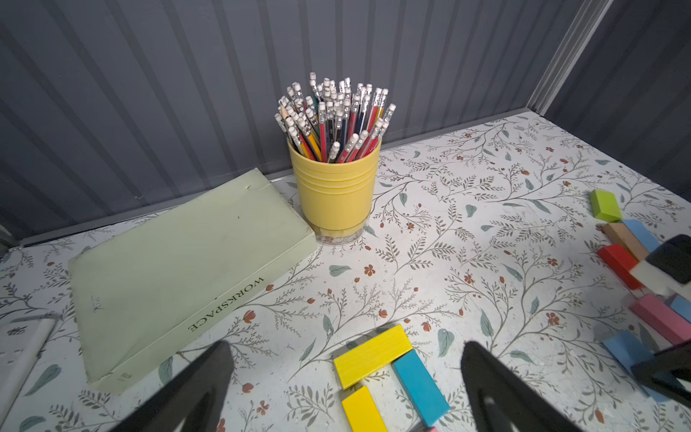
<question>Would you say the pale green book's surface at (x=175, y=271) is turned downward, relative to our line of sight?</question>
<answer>no</answer>
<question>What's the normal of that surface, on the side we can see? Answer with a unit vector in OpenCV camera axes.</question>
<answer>(0.03, -0.63, -0.77)</answer>
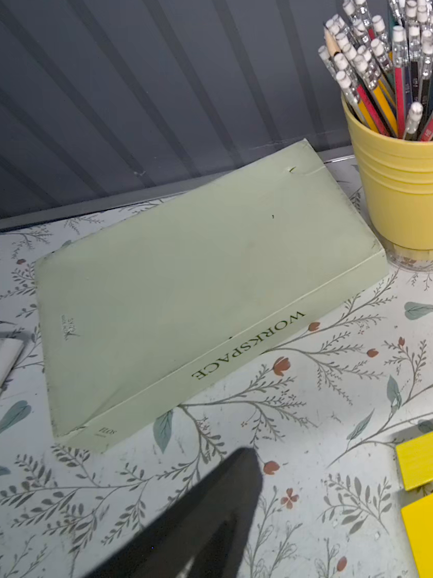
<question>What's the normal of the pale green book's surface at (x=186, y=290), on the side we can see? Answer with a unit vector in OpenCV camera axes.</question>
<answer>(-0.44, -0.47, -0.76)</answer>
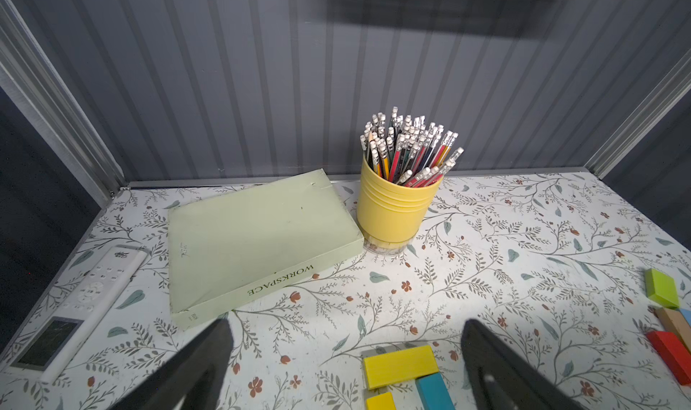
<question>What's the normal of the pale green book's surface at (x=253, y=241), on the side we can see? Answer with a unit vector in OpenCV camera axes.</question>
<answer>(0.10, -0.67, -0.74)</answer>
